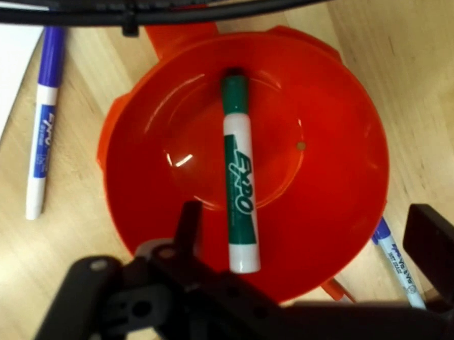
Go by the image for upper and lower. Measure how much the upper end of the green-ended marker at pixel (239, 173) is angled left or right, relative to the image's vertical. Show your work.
Ends: upper (232, 72); lower (246, 273)
Result: left by 4°

